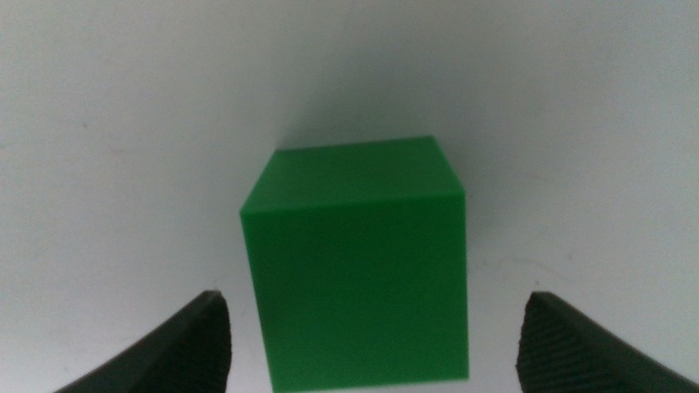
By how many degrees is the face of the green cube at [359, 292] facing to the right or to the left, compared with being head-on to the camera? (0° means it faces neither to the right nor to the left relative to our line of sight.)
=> 1° right.
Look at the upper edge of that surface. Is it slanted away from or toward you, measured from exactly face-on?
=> Toward.
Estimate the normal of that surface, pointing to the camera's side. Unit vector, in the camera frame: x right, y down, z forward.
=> x=0.00, y=0.30, z=-0.95
